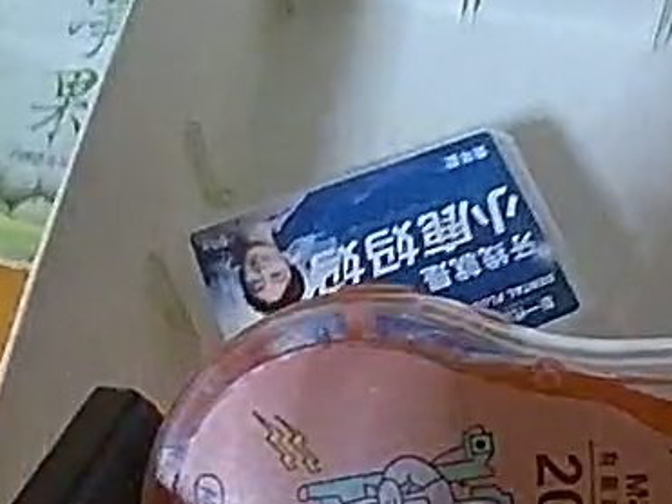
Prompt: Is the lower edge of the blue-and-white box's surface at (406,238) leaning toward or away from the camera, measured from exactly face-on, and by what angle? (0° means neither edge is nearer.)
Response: toward by 27°

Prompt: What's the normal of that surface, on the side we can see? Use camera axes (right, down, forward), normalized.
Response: (-0.04, -0.44, -0.90)

